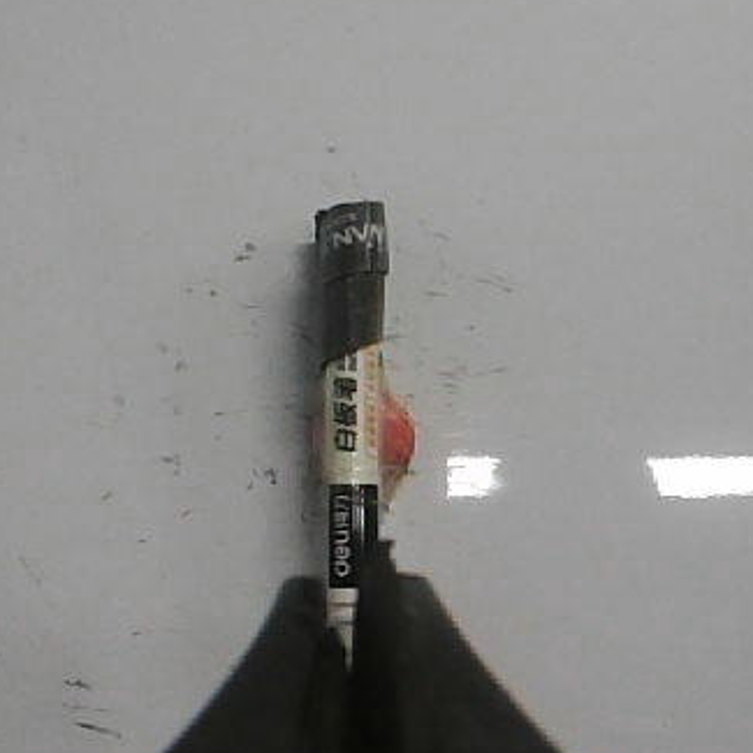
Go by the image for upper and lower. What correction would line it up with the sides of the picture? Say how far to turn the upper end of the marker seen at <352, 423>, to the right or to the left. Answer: turn it to the left by 1°
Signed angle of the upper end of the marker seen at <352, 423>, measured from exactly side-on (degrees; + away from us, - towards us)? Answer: 0
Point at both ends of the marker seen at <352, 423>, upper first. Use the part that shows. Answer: <354, 202> and <349, 647>
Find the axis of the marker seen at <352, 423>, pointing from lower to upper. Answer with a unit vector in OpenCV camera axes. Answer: [0.01, -1.00, 0.05]
